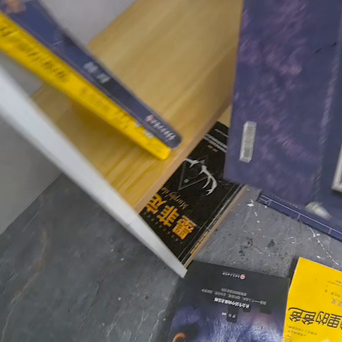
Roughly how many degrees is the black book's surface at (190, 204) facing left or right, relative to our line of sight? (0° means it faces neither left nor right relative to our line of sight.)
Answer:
left by 15 degrees
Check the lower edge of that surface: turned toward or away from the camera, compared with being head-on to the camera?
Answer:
toward the camera
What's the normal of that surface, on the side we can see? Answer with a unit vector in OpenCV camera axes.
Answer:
[-0.28, -0.51, -0.81]
